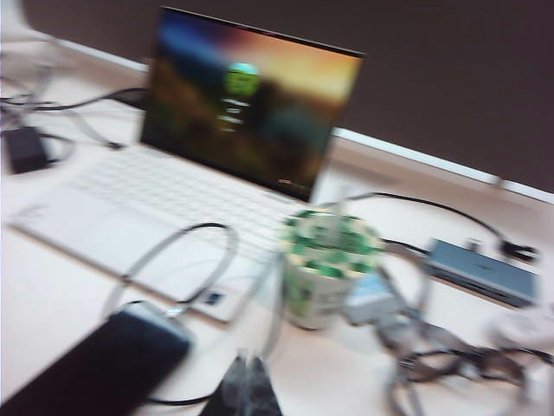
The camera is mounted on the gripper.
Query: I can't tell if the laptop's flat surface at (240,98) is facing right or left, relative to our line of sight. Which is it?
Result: left
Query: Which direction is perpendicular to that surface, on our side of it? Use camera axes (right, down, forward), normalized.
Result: (-0.37, 0.18, -0.91)
